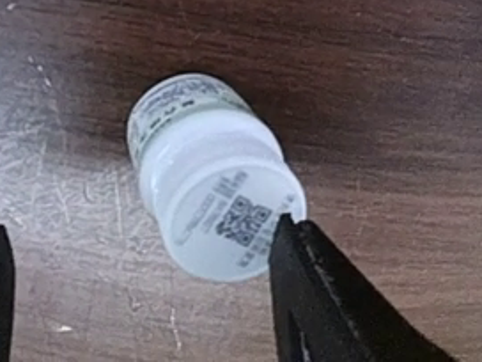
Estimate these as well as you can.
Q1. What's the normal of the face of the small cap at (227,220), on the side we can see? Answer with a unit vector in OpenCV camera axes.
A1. (0.20, 0.34, -0.92)

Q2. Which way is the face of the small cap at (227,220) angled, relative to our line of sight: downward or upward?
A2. down

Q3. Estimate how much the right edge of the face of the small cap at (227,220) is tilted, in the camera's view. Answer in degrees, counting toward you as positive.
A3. -11

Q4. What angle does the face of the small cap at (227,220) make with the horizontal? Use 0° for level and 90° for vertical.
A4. 6 degrees

